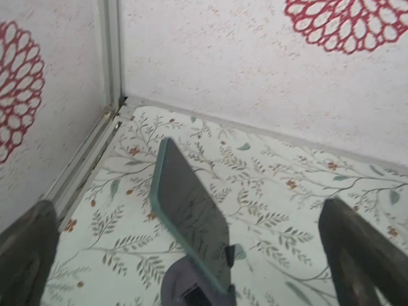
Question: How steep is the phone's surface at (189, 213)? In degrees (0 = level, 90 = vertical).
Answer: 57°

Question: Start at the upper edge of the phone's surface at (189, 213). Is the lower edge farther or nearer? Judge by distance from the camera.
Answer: nearer

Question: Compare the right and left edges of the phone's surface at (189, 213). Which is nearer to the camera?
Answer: the left edge

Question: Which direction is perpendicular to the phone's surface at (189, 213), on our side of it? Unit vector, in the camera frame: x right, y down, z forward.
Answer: x=0.90, y=-0.25, z=-0.36

